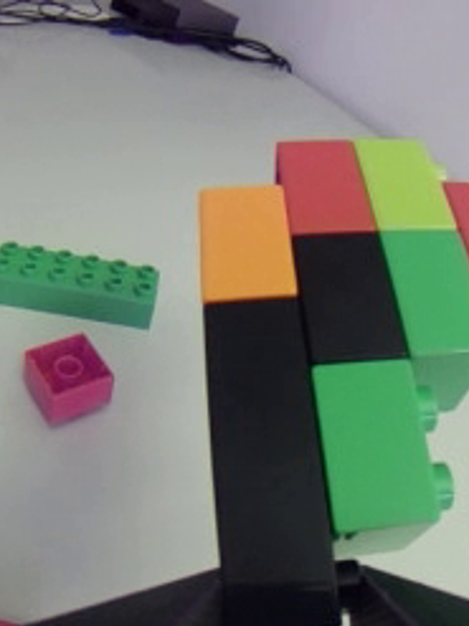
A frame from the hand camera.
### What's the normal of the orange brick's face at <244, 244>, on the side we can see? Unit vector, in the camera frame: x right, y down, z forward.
[-0.07, -0.53, -0.85]

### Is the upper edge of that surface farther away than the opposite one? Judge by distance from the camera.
yes

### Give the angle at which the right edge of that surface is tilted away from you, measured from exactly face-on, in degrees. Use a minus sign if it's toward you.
-4

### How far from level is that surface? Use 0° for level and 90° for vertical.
27°

